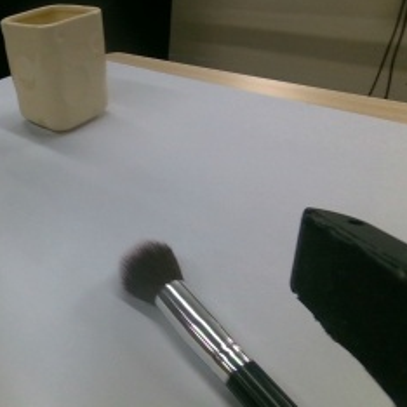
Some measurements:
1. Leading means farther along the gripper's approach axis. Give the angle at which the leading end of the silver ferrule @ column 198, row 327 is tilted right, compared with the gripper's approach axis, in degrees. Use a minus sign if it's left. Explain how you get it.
Ends: upper column 163, row 287; lower column 237, row 371
Axis, lower to upper (right, down, forward): x=-0.66, y=-0.53, z=0.53
Fingers: x=-0.29, y=-0.32, z=0.90
Result: -29
